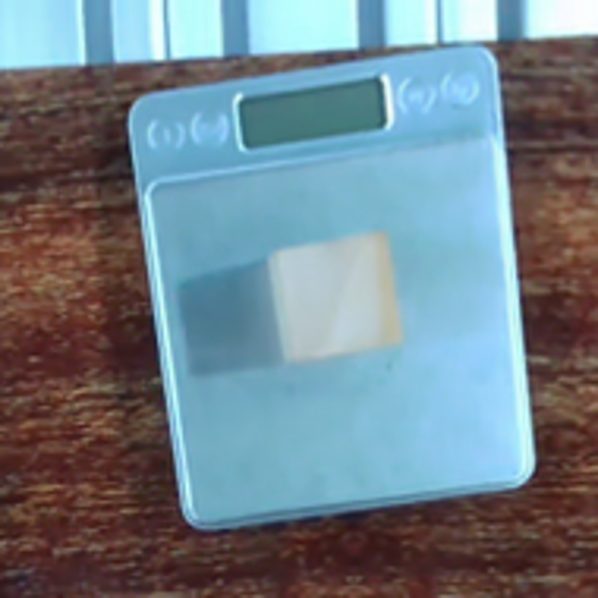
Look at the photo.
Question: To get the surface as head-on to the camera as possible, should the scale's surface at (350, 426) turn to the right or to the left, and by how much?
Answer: Turn it 6 deg to the left.

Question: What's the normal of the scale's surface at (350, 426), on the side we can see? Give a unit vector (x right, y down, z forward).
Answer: (0.08, -0.07, -0.99)

